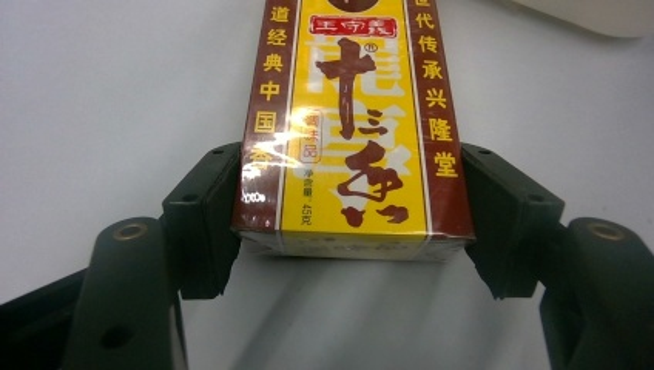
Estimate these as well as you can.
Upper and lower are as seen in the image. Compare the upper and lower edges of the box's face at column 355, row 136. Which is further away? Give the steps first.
Normal (right, down, forward): [0.01, -0.44, -0.90]
Result: Upper.
